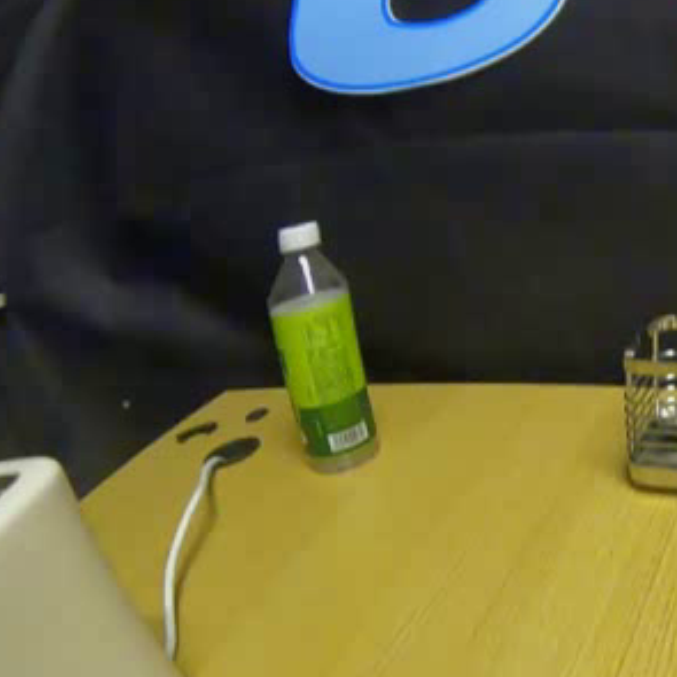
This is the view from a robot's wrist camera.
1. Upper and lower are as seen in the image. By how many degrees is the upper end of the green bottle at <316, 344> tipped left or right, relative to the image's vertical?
Left by 11°.
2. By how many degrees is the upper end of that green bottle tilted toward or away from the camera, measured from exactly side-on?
Toward the camera by 5°.
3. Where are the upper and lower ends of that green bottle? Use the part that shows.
<298, 222> and <346, 465>
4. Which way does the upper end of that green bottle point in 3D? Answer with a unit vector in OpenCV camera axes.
(-0.22, -0.97, -0.08)
